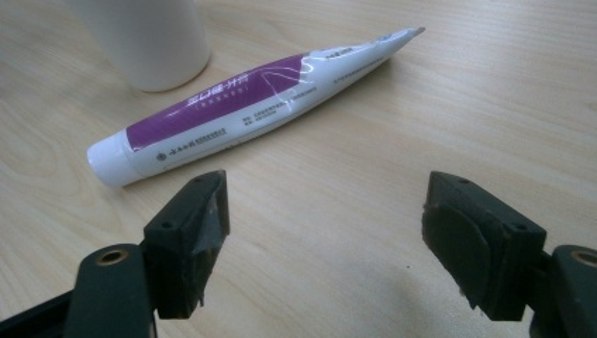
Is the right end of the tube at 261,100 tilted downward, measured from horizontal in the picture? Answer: no
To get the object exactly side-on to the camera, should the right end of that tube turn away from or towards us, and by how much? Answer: turn it 6° towards us
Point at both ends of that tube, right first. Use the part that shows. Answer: 423,30 and 95,173
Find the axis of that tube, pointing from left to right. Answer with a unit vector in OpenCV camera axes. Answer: x=0.90, y=-0.42, z=0.10
